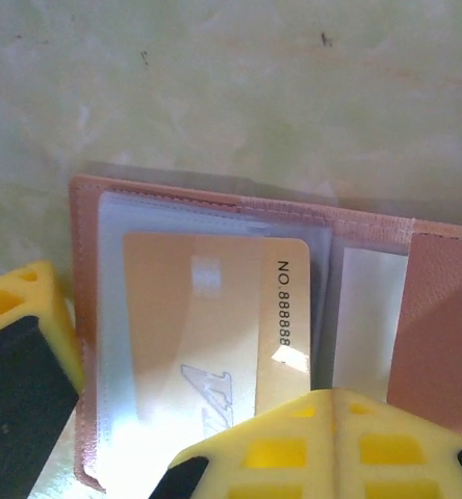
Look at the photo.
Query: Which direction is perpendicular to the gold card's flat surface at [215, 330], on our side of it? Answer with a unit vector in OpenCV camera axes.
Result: [-0.53, 0.15, -0.83]
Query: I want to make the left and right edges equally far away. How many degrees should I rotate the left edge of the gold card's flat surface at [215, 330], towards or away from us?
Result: turn it towards us by 36°
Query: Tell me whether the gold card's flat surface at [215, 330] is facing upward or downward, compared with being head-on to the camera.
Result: down
